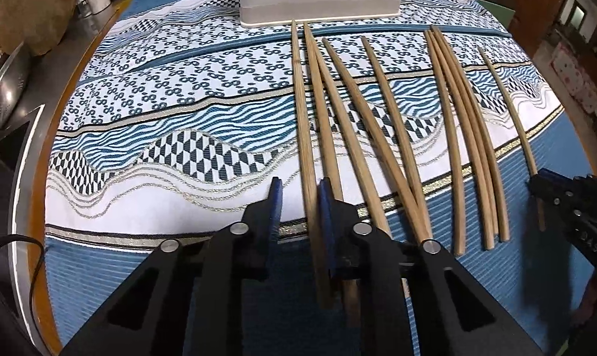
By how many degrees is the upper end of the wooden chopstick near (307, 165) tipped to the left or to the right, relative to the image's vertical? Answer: 6 degrees to the left.
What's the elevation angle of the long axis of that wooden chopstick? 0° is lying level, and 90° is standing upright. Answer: 0 degrees.
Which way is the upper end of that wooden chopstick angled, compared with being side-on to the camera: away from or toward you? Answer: Away from me.
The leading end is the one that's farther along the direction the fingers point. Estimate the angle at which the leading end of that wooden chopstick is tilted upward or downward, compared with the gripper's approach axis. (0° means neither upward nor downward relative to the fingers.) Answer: 41 degrees upward.
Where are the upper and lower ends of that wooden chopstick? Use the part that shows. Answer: (291, 20) and (323, 308)
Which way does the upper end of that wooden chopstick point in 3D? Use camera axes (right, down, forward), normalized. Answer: (-0.08, -0.93, 0.35)
